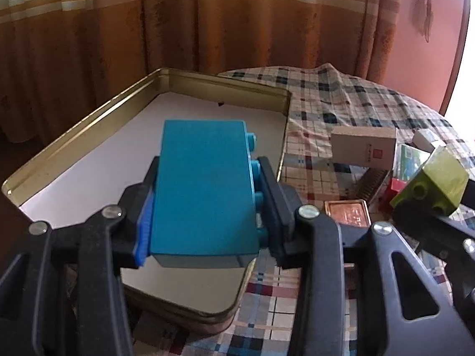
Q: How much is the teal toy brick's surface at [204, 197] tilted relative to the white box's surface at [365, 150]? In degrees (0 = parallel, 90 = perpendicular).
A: 79°
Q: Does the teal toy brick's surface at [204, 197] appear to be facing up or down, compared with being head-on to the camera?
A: up
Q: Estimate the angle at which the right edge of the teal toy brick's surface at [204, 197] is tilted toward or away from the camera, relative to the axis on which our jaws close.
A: toward the camera by 1°
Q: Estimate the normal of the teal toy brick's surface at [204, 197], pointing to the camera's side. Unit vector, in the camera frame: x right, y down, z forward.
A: [0.09, -0.51, -0.86]
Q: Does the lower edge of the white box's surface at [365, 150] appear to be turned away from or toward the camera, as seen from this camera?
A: away from the camera
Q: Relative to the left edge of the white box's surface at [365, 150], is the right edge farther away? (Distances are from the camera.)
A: no
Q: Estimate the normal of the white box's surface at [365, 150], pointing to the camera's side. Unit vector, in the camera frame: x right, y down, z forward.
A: [-0.58, 0.54, -0.60]
